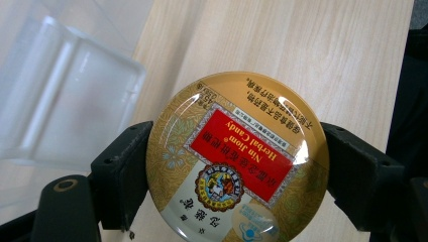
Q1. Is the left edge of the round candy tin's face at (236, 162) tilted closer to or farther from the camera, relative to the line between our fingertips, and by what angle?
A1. farther by 1 degree

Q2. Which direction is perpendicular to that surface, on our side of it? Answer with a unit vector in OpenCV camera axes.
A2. [-0.02, -0.03, -1.00]

